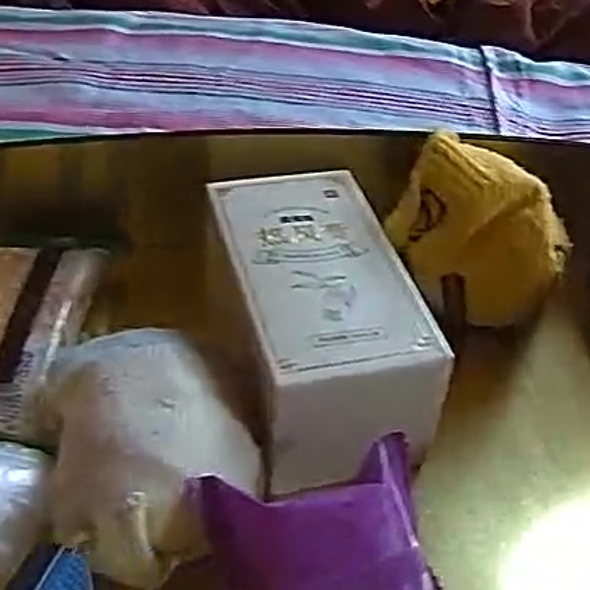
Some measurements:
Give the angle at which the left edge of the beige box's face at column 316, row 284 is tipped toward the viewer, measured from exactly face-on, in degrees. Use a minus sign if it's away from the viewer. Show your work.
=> Normal (right, down, forward): x=0.07, y=-0.75, z=-0.66
Result: 8
